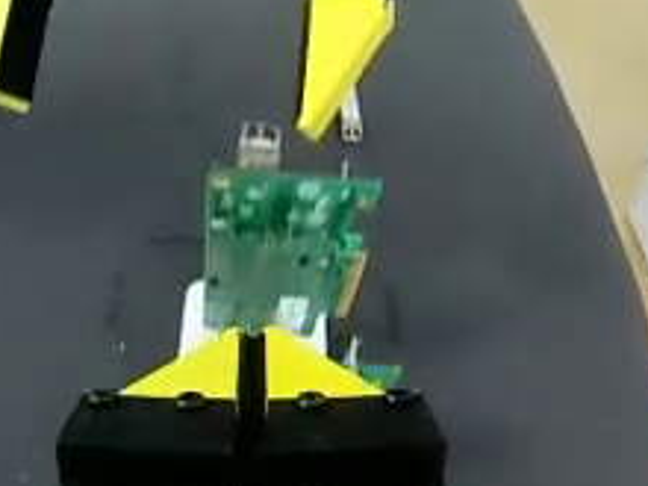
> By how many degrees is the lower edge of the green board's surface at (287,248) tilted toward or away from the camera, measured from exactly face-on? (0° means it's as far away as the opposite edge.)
52° away from the camera
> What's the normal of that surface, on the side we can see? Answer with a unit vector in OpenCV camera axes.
(0.02, 0.79, -0.62)
